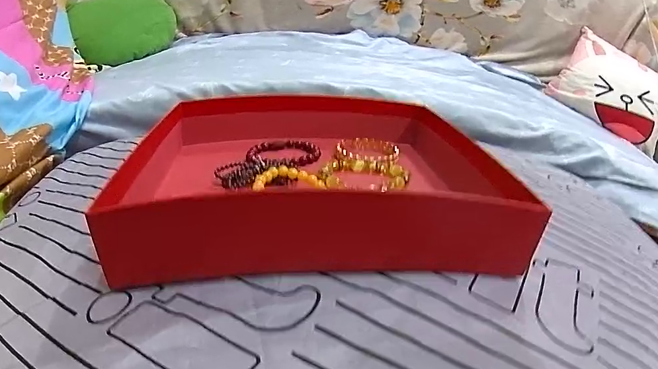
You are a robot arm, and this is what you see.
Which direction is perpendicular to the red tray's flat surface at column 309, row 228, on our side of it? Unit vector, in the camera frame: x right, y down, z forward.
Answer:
x=0.13, y=0.44, z=-0.89
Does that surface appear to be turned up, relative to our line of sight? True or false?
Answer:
false
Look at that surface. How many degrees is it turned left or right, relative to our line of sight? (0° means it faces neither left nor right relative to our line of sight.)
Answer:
right by 6°
